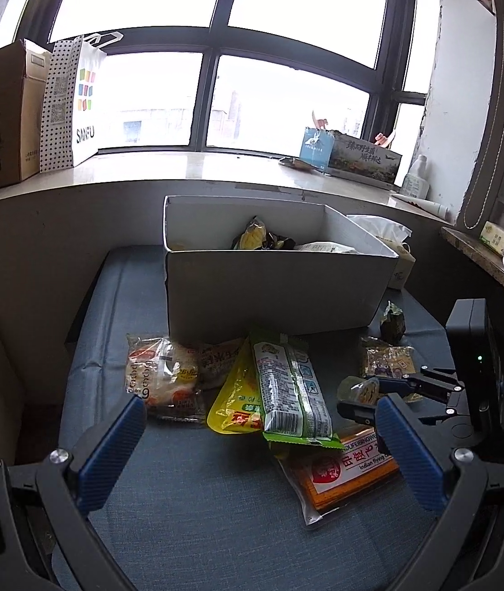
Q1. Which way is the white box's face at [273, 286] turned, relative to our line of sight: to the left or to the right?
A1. to the right

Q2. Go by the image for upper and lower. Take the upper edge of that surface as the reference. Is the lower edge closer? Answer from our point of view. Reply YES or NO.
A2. NO

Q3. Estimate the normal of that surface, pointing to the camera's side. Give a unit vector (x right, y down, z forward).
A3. [0.29, 0.55, -0.78]

